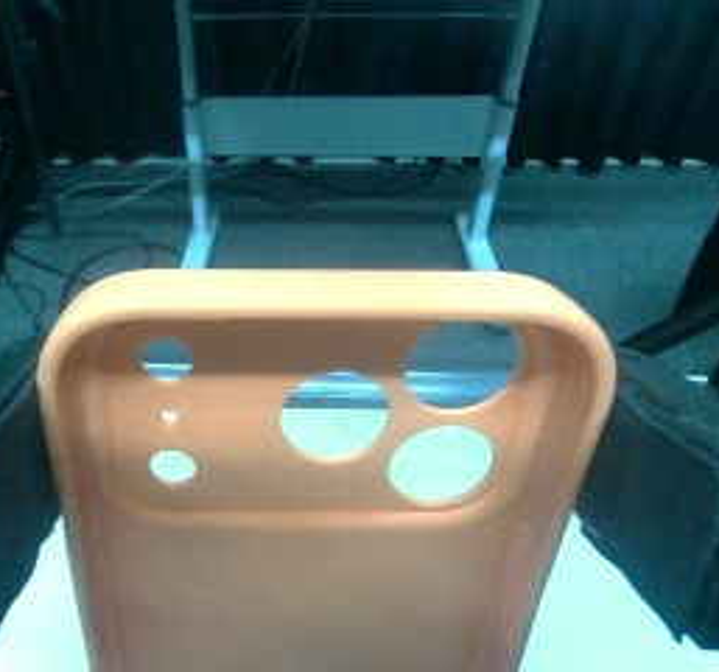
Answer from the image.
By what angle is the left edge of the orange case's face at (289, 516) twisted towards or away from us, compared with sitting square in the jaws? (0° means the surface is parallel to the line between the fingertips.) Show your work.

Normal (right, down, forward): (0.16, 0.36, -0.92)
Line between the fingertips: (0.98, 0.01, 0.19)
Result: 1 degree away

